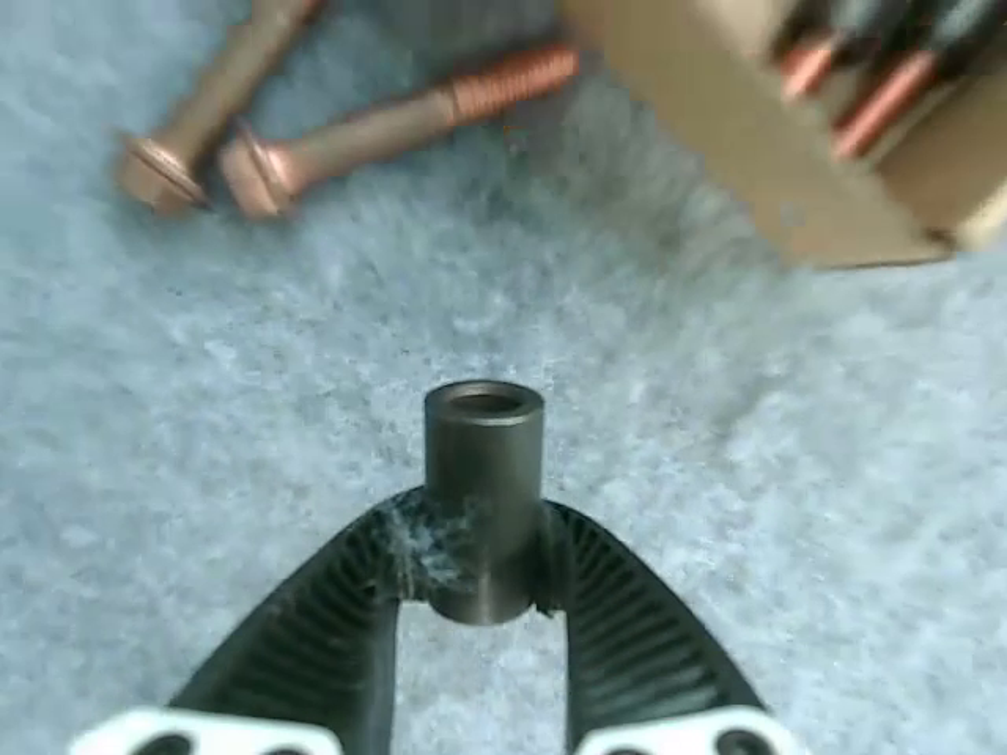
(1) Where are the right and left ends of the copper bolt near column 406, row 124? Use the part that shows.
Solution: column 579, row 57 and column 231, row 190
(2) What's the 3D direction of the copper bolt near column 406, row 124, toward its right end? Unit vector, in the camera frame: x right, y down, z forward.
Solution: (0.91, -0.41, 0.12)
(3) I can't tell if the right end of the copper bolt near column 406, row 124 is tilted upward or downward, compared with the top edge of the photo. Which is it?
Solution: Up.
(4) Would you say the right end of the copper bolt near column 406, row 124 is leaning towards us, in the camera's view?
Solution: No.
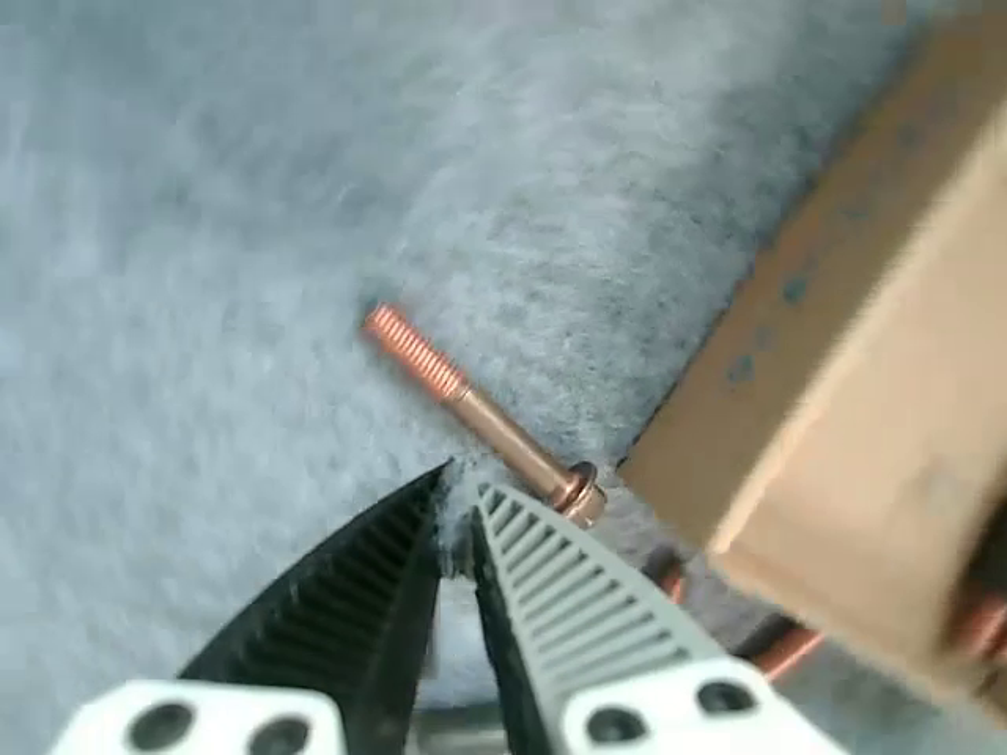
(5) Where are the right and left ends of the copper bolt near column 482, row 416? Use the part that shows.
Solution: column 595, row 520 and column 368, row 312
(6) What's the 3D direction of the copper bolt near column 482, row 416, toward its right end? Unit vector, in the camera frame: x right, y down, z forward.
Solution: (0.71, 0.67, 0.19)
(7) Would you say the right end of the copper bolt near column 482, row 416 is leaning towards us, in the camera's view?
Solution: No.
